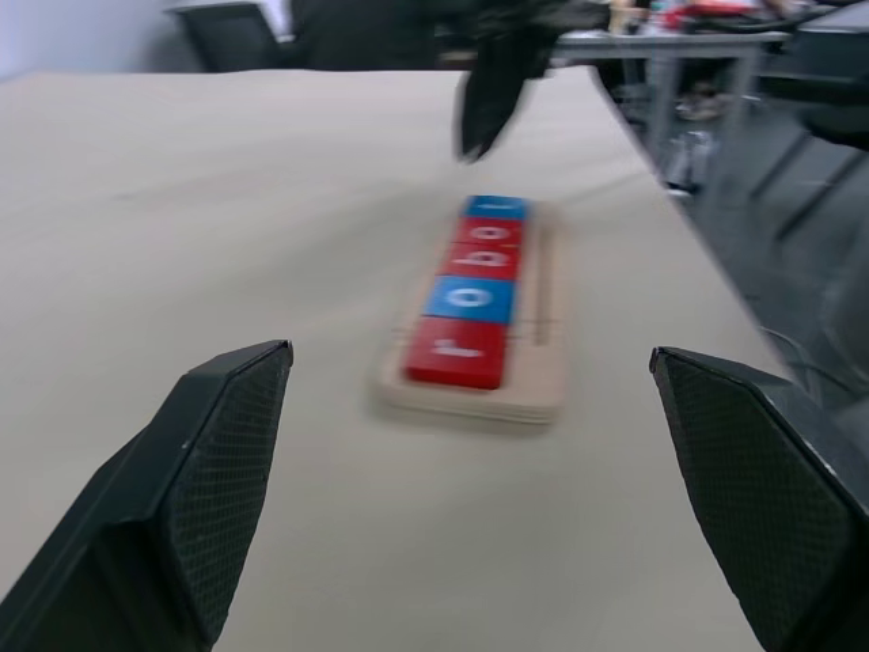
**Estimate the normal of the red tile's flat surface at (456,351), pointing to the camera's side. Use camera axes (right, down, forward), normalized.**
[-0.01, -0.83, -0.56]

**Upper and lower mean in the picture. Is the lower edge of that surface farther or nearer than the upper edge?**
Nearer

